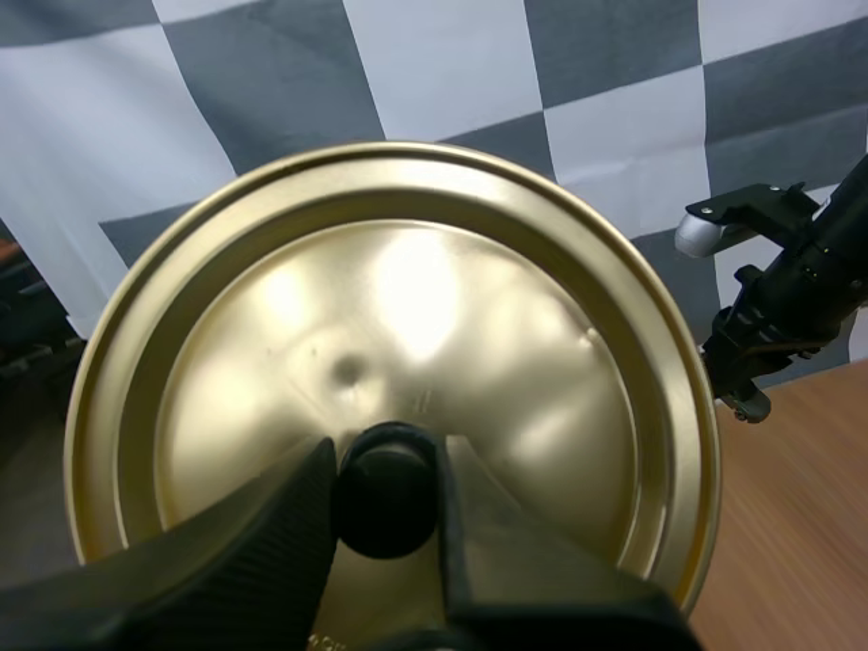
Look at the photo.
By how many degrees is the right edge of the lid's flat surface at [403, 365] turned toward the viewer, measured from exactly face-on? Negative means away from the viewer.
6
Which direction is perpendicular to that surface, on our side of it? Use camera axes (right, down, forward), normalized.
(-0.05, -0.06, -1.00)
